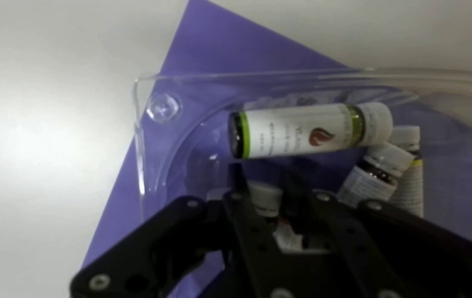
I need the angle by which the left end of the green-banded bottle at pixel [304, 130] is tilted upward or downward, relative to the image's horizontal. down by 5°
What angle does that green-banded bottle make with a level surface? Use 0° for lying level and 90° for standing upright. 1°
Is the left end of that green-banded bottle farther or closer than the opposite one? closer
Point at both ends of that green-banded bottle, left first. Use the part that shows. [228, 137] and [393, 122]
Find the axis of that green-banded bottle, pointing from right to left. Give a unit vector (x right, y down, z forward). [-0.98, 0.09, -0.18]
